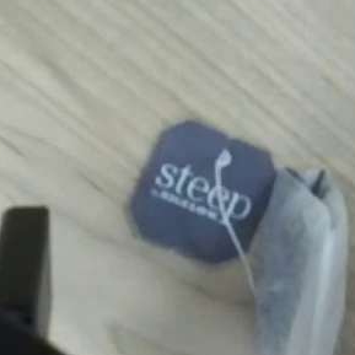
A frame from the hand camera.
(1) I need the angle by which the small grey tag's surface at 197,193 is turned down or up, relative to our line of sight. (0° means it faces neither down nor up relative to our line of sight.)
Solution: Down by 11 degrees.
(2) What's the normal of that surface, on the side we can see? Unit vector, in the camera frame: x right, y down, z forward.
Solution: [0.06, 0.18, -0.98]
